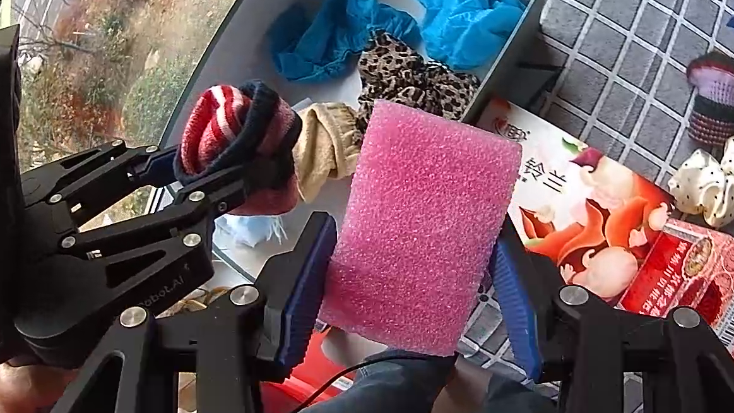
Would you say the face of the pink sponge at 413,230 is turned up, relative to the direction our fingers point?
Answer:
Yes
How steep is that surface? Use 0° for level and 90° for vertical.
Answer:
12°
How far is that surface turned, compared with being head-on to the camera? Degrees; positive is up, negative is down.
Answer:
-10
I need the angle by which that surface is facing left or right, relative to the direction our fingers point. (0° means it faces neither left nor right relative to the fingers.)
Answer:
3° left
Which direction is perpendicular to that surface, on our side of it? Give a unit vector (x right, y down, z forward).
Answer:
[-0.15, 0.12, -0.98]
